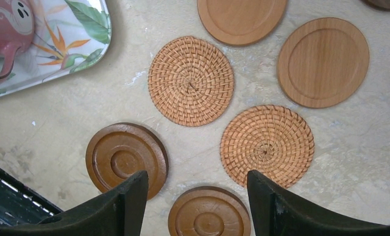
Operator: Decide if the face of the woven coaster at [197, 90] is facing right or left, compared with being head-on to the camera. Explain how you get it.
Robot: Normal (right, down, forward): (-0.15, 0.15, -0.98)
Result: left
